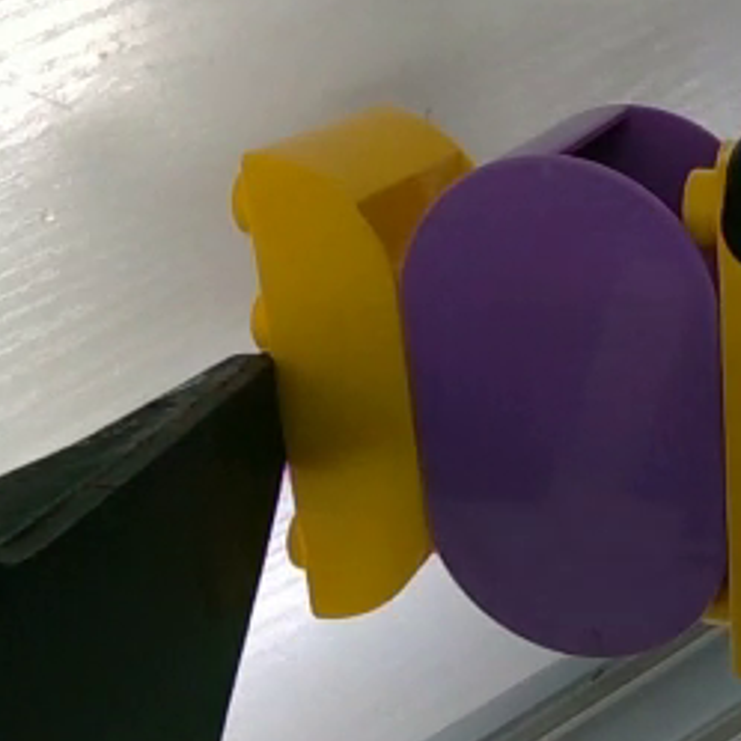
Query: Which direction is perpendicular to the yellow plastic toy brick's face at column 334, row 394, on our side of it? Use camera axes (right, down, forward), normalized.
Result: [-0.45, 0.38, -0.81]
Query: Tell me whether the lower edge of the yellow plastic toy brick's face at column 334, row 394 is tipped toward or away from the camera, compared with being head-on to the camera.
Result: away
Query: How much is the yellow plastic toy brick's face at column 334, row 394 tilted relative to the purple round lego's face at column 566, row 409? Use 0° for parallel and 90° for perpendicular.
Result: 1 degree
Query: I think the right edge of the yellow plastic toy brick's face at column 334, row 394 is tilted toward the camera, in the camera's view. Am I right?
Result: yes
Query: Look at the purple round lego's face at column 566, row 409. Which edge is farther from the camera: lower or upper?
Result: lower
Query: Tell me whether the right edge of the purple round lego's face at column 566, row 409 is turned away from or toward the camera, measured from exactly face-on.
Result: toward
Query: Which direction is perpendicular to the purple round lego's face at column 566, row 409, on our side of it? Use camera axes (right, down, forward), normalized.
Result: [-0.45, 0.39, -0.80]
